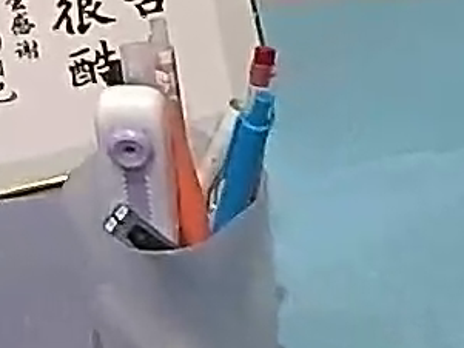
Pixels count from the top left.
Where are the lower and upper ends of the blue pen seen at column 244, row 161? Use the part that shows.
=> column 222, row 234 and column 266, row 87
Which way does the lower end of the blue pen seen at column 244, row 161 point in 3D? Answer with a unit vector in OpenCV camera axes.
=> x=-0.23, y=0.78, z=0.58
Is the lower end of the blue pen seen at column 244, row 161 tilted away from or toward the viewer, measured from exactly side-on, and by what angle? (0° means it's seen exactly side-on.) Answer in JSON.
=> {"direction": "away", "degrees": 35}
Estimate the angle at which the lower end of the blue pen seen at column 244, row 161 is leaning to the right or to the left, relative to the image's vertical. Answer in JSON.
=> {"direction": "left", "degrees": 17}
